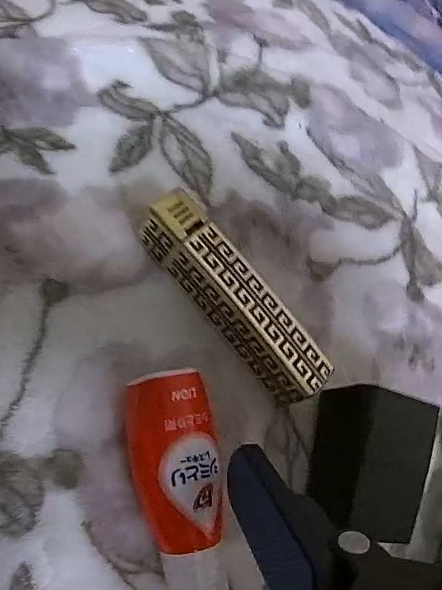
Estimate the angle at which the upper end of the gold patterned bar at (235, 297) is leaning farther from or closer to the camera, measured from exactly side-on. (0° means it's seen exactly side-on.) closer to the camera by 2°
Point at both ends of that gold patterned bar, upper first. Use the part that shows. (150, 205) and (314, 394)
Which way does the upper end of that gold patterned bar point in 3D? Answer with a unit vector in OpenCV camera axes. x=-0.67, y=-0.75, z=-0.01
